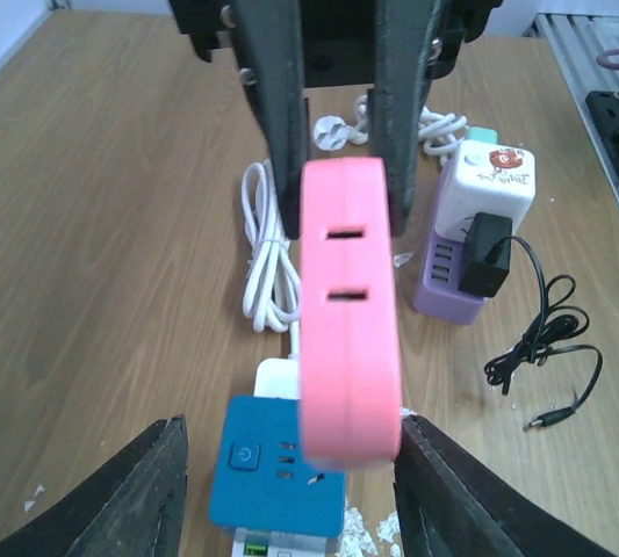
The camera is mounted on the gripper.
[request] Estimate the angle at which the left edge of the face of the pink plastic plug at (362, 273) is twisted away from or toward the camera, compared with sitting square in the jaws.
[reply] away by 9°
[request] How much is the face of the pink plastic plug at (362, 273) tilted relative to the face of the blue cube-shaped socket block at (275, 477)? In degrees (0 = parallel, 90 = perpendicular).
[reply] 11°
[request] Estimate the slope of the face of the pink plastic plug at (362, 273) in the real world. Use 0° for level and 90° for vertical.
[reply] 14°
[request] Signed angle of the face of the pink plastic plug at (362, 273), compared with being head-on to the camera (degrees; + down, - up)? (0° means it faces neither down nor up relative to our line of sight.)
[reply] -27
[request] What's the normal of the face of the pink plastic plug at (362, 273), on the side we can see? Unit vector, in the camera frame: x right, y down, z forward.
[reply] x=-0.12, y=-0.44, z=-0.89
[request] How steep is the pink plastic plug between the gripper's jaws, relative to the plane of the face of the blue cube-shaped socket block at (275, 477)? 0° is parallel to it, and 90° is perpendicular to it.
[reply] 12°
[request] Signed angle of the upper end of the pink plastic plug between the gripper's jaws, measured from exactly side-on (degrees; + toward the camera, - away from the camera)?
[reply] -23
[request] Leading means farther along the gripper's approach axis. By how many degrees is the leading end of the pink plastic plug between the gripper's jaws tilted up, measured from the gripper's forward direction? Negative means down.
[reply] 40
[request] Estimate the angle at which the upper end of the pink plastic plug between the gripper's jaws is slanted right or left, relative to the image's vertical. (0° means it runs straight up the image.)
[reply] left by 1°
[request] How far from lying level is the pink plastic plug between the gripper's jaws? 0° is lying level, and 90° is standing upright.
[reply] 11°
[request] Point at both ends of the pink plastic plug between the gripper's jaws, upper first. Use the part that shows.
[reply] (346, 158) and (352, 469)
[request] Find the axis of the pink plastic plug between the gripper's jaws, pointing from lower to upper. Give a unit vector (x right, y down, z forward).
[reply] x=0.02, y=-0.91, z=0.42
